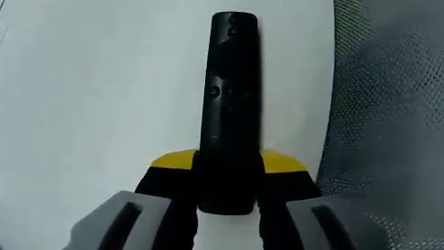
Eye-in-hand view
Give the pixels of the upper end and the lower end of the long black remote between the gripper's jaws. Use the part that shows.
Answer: (x=233, y=12) and (x=228, y=214)
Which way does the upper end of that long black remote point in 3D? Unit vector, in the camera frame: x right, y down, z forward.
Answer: [0.04, -1.00, 0.07]
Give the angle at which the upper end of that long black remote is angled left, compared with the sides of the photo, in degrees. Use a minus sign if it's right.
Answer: -1
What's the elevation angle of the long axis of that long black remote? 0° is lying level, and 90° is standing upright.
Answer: 0°
